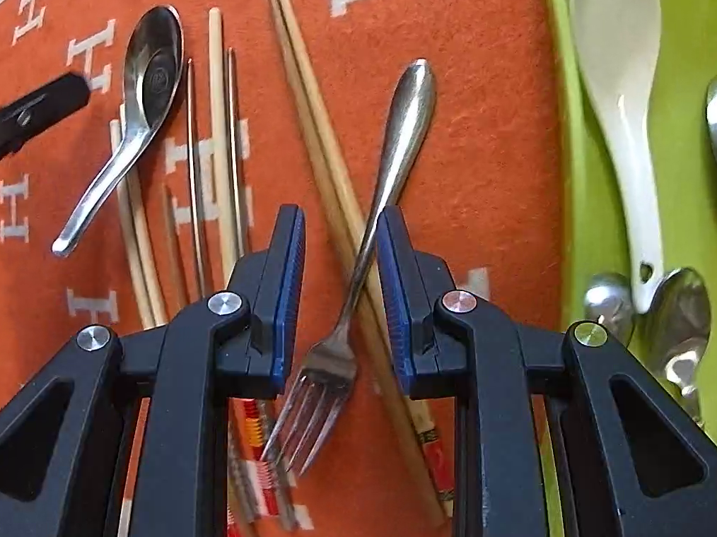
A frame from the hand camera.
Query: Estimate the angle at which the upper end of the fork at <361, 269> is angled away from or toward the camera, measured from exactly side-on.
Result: 17° toward
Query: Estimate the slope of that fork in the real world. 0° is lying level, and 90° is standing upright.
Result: 0°
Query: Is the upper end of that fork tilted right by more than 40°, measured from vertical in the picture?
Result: no
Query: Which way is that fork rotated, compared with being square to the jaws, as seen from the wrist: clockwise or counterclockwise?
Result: clockwise
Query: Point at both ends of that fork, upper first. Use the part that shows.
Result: <423, 59> and <288, 471>
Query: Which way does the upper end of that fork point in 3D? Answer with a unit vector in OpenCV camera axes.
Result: (0.29, -0.93, -0.22)
